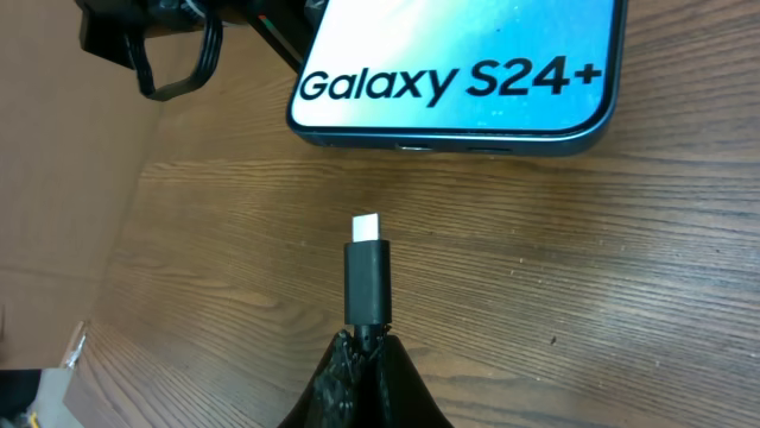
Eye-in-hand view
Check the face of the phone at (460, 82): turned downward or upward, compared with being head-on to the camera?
upward
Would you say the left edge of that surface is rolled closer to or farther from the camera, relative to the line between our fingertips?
farther from the camera
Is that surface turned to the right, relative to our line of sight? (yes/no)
no
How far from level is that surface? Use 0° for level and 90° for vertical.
11°
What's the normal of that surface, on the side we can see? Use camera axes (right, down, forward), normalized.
x=-0.40, y=-0.29, z=-0.87
